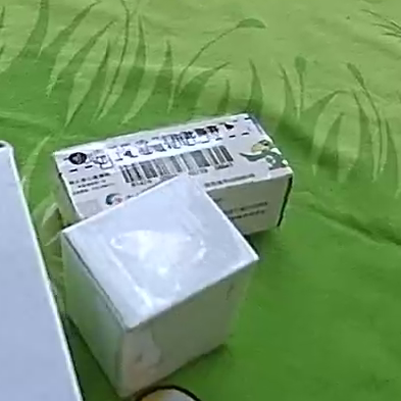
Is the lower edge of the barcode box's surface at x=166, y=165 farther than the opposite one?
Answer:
No
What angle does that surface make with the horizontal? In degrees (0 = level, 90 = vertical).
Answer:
5°
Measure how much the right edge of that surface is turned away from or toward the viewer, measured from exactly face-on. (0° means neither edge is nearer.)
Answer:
5° away
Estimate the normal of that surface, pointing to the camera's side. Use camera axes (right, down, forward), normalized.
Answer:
[0.11, -0.68, -0.72]
